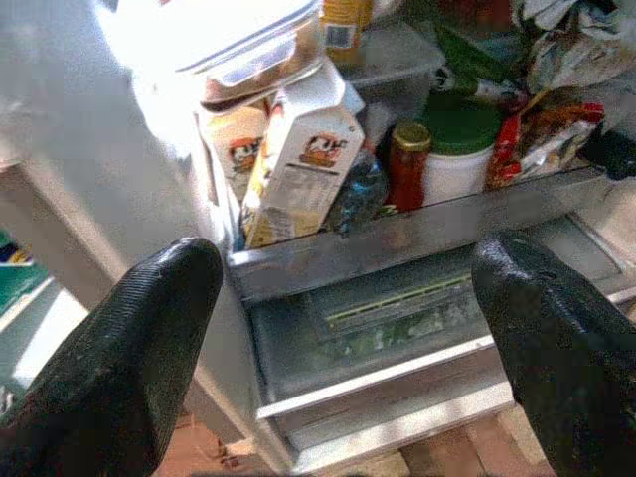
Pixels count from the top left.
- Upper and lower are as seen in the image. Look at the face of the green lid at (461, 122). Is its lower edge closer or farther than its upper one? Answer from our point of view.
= closer
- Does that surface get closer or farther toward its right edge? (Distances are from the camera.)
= farther
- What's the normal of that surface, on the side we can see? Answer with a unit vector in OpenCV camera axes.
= x=0.07, y=-0.28, z=-0.96
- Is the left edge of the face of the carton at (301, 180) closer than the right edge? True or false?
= true
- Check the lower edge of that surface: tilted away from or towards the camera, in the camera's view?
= away
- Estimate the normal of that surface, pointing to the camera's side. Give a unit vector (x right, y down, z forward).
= x=0.17, y=0.72, z=-0.67
